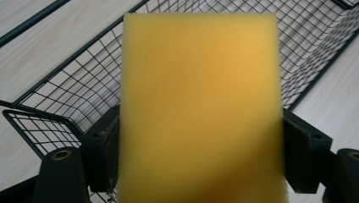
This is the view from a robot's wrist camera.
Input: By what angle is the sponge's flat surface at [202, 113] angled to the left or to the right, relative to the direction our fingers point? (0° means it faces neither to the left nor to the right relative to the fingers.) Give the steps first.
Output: Normal (right, down, forward): x=0.01, y=-0.05, z=-1.00
Fingers: x=0.00, y=-0.30, z=0.95
Result: 1 degree right.
